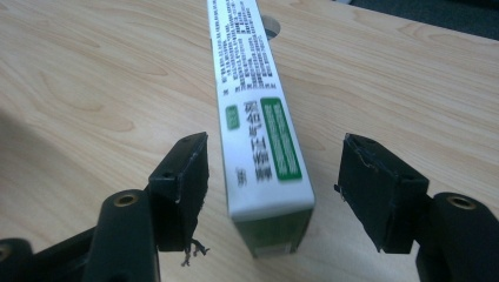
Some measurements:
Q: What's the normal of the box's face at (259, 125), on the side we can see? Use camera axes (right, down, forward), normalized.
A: (-0.10, -0.53, -0.84)
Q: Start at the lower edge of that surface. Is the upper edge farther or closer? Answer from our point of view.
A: farther
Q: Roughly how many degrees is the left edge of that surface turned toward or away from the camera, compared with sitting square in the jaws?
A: 6° away
